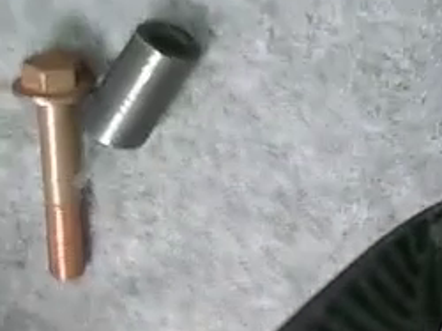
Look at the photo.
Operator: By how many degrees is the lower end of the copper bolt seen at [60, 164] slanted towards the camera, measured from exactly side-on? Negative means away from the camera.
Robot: -34
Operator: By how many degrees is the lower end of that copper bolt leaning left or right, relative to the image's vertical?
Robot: right by 4 degrees
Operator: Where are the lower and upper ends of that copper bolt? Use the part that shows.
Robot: [69, 280] and [52, 50]
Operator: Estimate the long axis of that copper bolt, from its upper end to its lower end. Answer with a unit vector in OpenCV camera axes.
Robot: x=-0.01, y=0.83, z=0.55
